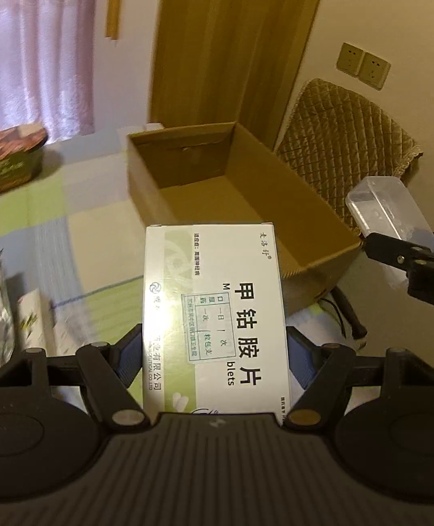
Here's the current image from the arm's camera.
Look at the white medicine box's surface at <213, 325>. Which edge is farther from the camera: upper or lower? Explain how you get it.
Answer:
Normal (right, down, forward): [0.06, -0.39, -0.92]
Result: the upper edge
